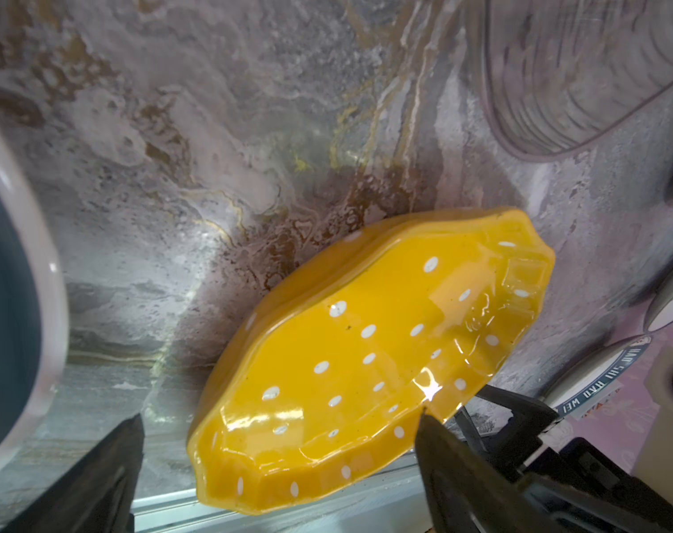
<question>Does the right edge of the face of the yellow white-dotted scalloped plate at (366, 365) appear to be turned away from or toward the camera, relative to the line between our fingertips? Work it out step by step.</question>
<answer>Normal (right, down, forward): x=0.49, y=0.57, z=-0.66
Line between the fingertips: x=0.98, y=-0.01, z=0.20
Result: Away.</answer>
